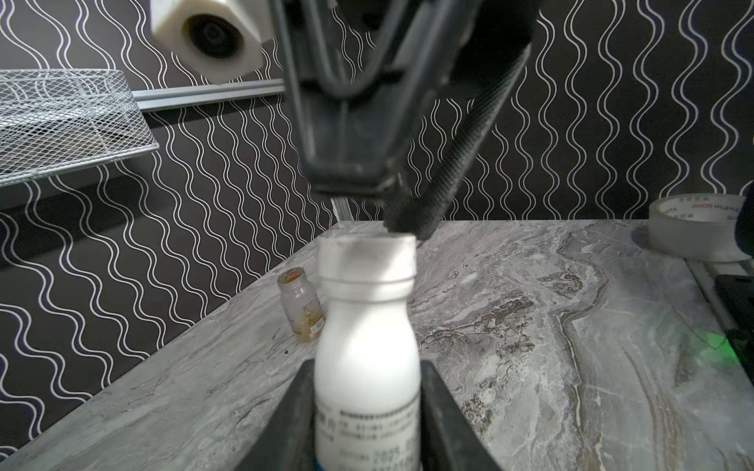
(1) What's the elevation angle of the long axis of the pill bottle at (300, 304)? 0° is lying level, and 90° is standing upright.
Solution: 82°
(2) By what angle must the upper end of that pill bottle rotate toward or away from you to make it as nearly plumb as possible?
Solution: turn it toward me by 7°
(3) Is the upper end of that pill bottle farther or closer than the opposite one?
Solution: closer
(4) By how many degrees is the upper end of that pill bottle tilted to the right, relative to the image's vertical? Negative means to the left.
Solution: -18
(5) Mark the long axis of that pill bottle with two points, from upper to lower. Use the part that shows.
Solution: (289, 269) and (312, 340)
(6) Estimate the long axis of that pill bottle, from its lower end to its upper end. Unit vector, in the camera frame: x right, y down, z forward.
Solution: [-0.26, -0.93, -0.25]
